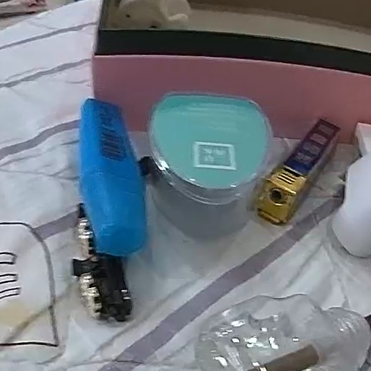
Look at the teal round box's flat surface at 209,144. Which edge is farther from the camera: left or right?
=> The right edge
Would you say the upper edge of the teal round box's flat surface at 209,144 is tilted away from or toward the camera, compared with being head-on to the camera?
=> Away from the camera
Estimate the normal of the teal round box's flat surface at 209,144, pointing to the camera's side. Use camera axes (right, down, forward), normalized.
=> (0.07, -0.72, -0.69)
